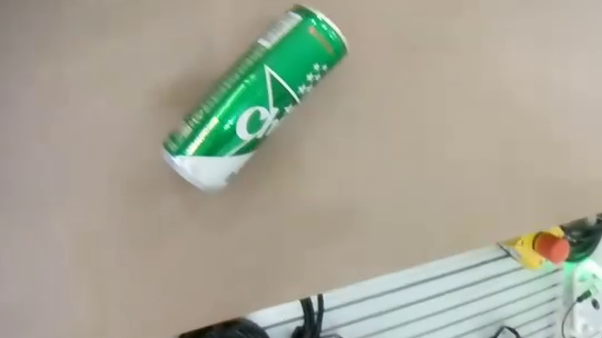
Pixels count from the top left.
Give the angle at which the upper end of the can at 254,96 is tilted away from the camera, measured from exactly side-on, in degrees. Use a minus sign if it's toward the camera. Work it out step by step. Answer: Ends: upper 328,18; lower 187,181
Axis, lower to upper (right, down, forward): [0.64, -0.77, 0.02]
Result: 5
